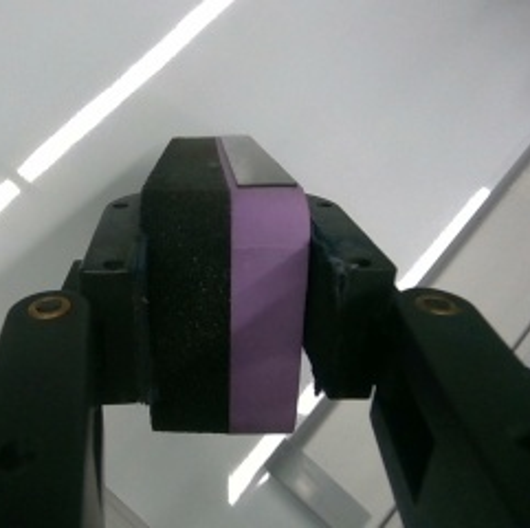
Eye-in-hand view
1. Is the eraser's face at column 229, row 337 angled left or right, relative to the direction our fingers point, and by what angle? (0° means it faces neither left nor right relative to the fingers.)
right by 2 deg
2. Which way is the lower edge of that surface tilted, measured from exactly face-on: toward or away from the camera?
away
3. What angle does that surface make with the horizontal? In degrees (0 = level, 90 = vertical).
24 deg
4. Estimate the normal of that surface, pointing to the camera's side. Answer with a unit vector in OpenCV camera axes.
(0.18, 0.24, -0.95)
